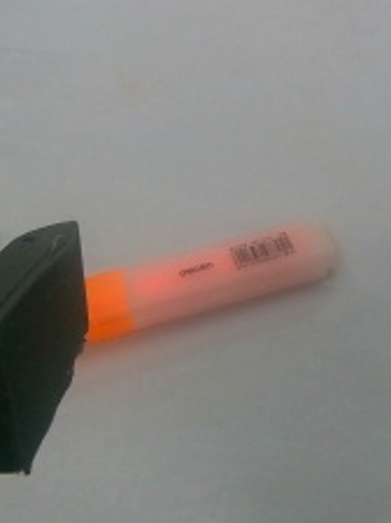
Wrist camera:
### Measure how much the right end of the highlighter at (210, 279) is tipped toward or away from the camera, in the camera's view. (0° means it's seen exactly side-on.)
4° away

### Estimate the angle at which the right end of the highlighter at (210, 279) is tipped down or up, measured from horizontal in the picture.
16° up

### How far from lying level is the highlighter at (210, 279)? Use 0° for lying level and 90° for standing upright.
0°

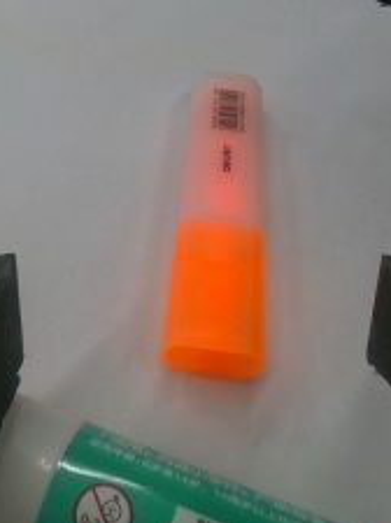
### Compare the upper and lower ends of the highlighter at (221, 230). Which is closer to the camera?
Lower

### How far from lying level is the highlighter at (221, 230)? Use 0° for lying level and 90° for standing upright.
0°

